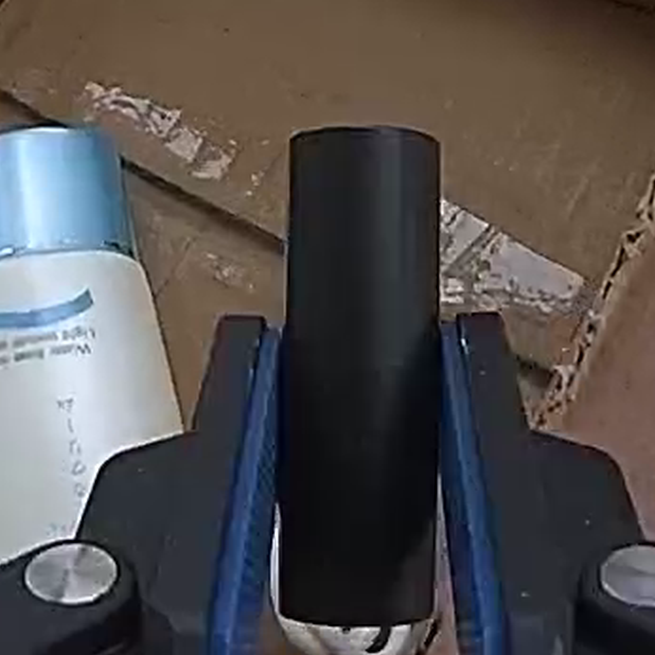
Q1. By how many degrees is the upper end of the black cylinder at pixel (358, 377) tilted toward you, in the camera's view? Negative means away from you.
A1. -2

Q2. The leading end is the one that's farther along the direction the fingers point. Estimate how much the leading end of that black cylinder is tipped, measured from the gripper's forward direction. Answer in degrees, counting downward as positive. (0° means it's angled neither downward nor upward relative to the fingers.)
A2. -57

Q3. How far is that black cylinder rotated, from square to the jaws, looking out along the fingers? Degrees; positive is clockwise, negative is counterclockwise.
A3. 0

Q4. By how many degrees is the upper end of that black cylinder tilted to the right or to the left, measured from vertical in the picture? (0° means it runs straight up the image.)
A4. 0°

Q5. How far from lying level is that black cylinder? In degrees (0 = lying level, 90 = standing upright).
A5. 16°

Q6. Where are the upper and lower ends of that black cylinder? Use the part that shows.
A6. (359, 127) and (357, 625)

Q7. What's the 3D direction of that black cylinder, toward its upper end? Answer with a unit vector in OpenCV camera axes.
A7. [0.01, -1.00, 0.07]

